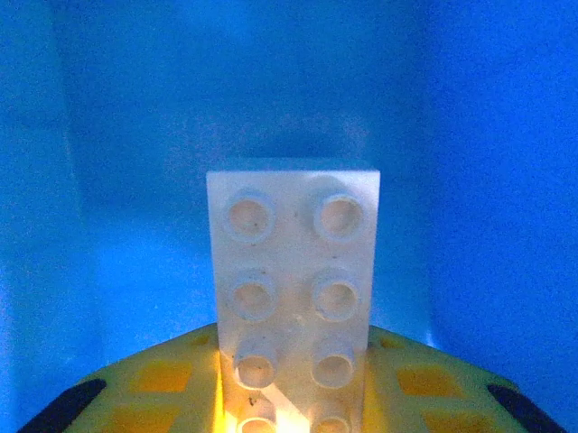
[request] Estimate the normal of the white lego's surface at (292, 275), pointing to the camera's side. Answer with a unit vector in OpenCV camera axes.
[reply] x=-0.01, y=0.22, z=-0.97
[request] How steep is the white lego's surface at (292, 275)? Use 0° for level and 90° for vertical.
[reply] 4°
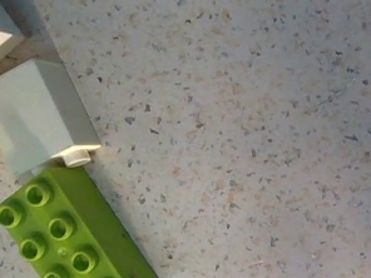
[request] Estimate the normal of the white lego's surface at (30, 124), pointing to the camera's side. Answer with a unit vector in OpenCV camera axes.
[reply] x=-0.50, y=0.01, z=-0.87
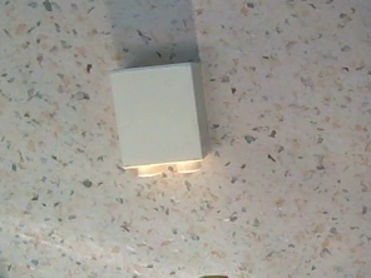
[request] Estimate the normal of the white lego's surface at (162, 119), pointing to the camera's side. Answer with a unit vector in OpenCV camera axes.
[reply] x=-0.24, y=0.15, z=-0.96
